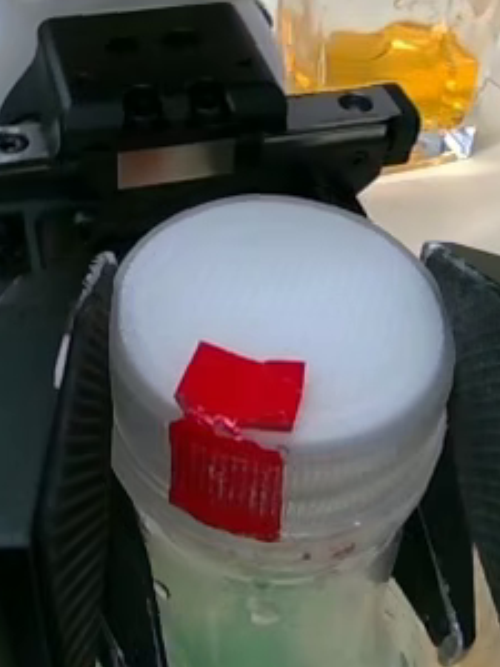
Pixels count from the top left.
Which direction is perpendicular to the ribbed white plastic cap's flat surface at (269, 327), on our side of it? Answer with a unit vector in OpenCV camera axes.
x=0.02, y=-0.72, z=-0.69

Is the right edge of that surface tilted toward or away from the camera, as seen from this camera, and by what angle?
3 deg away from the camera

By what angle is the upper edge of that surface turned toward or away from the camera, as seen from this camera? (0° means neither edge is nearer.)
47 deg away from the camera

